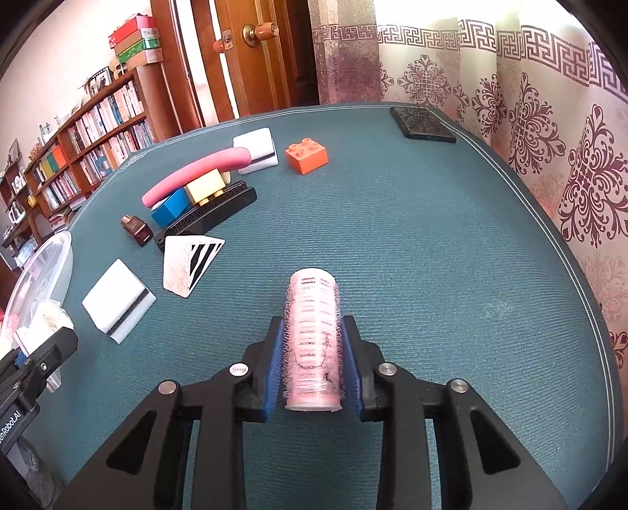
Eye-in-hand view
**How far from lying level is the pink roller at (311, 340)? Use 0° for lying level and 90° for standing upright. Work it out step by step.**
Ends: upper (311, 268); lower (311, 412)
Axis, lower to upper (right, down, forward): (-0.01, -0.75, 0.66)
Up: (-0.12, -0.65, -0.75)
Result: 0 degrees

